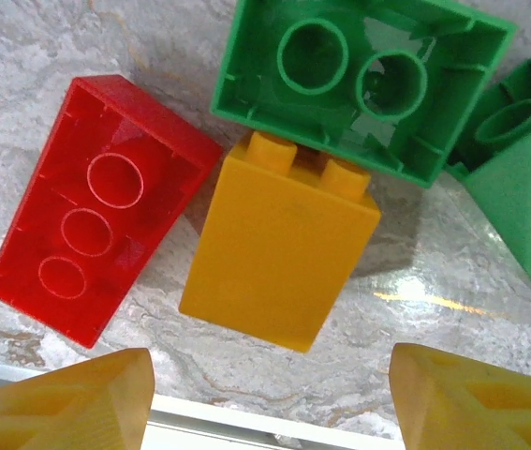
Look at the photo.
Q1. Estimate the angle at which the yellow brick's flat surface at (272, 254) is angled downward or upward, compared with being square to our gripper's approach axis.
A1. 0 degrees

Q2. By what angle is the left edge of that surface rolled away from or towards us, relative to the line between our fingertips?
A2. away by 2 degrees

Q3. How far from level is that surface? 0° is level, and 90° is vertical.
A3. 2 degrees

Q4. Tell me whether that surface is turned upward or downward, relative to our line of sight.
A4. down

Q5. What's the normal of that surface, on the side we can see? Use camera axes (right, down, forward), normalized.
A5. x=-0.05, y=0.43, z=-0.90

